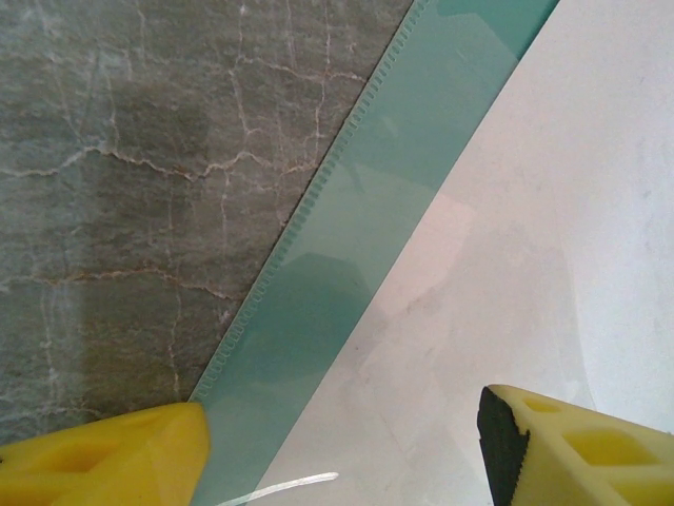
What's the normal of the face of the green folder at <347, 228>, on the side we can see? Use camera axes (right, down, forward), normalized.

(0.43, 0.20, -0.88)

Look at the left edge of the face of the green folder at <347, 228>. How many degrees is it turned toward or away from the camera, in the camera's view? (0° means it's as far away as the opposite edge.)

27° toward the camera.

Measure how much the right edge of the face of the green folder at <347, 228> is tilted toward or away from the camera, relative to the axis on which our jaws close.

26° away from the camera.

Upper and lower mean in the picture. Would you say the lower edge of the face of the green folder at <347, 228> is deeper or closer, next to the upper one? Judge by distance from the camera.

Deeper.

